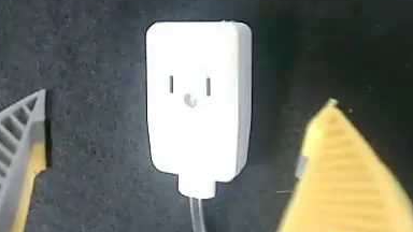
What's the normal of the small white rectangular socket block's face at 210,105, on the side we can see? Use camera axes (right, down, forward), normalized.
(-0.30, 0.11, -0.95)
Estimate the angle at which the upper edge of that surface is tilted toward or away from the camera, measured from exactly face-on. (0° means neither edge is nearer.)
6 degrees toward.
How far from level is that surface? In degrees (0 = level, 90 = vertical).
3 degrees.
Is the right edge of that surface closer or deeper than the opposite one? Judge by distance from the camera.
Closer.
